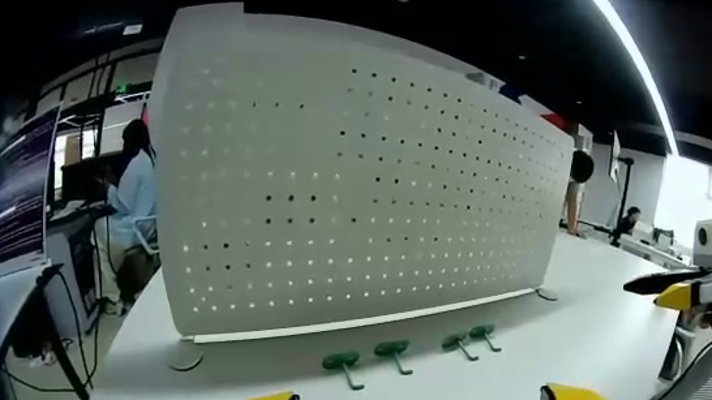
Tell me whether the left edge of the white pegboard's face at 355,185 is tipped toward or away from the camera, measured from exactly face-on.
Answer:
toward the camera
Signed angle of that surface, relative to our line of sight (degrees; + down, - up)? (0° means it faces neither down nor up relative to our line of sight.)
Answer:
7
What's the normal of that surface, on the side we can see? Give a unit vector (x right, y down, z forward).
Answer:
x=0.32, y=0.16, z=-0.93
